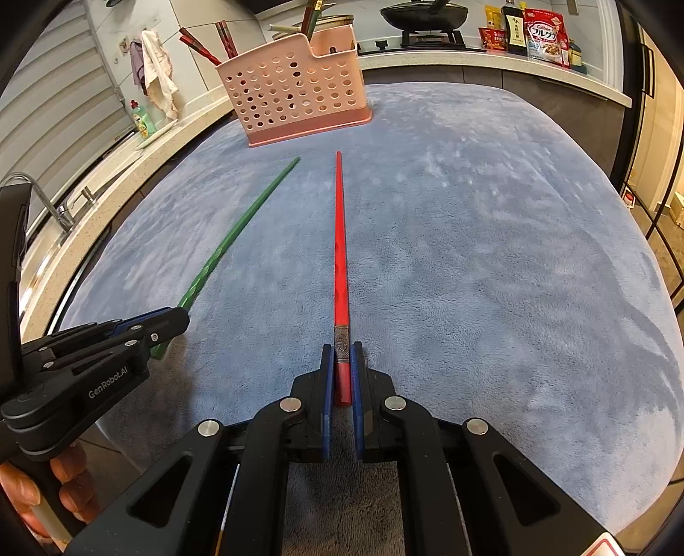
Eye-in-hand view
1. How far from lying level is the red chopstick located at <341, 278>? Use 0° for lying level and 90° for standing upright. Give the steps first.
Ends: upper <338, 151>; lower <343, 406>
Axis, lower to upper (right, down, forward): [-0.02, -0.78, 0.63]
Up: [-0.22, -0.60, -0.77]
Result: 1 deg
